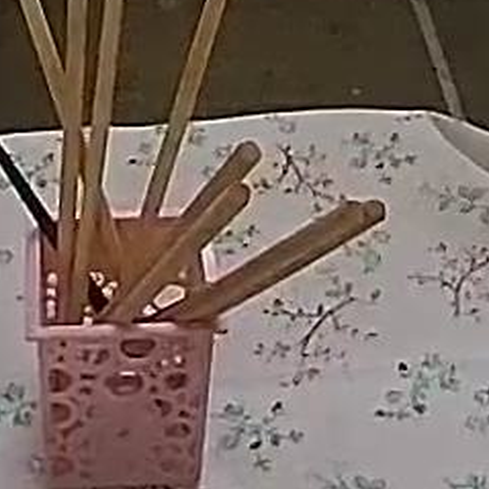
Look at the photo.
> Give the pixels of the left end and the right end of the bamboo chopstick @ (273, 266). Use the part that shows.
(164, 328) and (380, 202)
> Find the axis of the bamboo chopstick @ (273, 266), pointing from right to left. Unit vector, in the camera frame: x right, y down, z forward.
x=-0.55, y=0.34, z=0.76
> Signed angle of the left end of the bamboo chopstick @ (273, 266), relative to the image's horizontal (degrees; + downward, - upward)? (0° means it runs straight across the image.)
30
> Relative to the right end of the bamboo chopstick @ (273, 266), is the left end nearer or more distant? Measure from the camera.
More distant.
